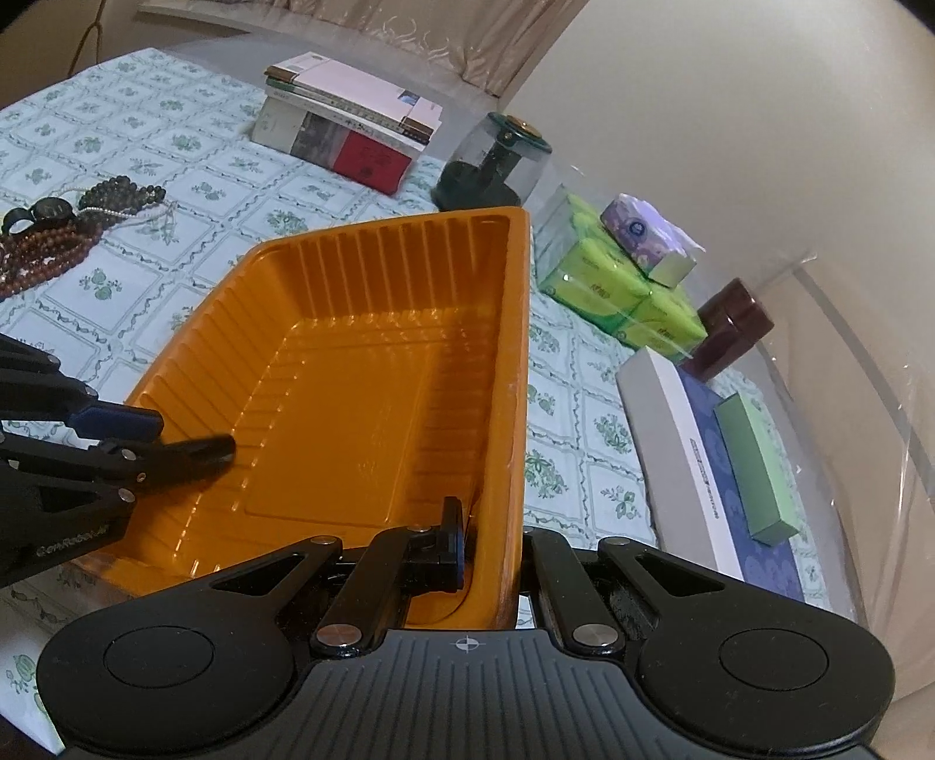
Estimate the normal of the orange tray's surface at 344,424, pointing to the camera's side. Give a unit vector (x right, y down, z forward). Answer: (-0.13, -0.72, -0.68)
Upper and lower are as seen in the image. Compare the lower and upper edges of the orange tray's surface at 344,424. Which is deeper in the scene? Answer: Upper
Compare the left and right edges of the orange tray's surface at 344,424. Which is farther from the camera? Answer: Left
